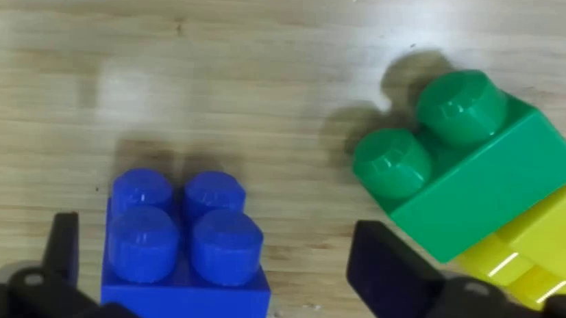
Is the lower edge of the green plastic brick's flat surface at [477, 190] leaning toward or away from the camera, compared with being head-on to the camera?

away

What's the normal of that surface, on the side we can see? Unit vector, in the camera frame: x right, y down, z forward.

(0.24, 0.45, -0.86)

